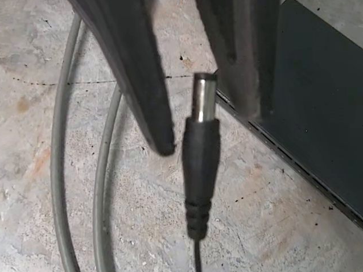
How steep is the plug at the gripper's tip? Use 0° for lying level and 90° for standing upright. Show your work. Ends: upper (206, 72); lower (194, 240)
Axis, lower to upper (right, down, forward): (0.07, -0.99, -0.14)
Up: (0.03, -0.37, -0.93)
Result: 30°
